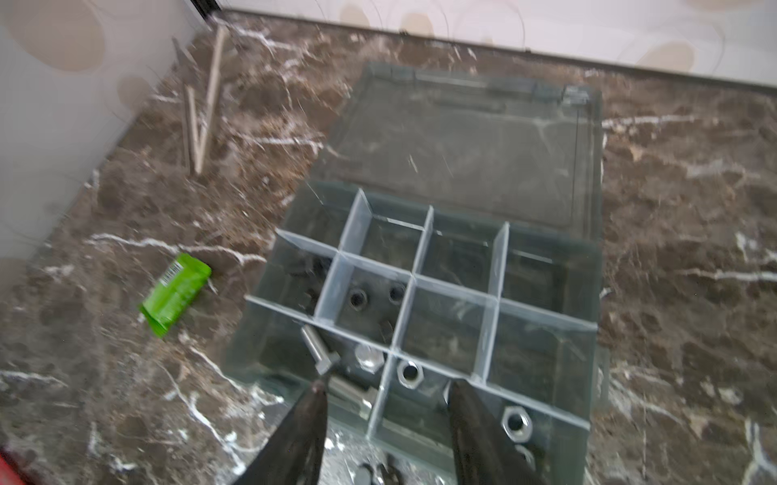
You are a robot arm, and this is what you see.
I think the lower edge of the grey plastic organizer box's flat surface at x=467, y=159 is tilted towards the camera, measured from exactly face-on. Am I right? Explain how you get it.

Normal (right, down, forward): x=-0.15, y=-0.34, z=-0.93
Result: Yes.

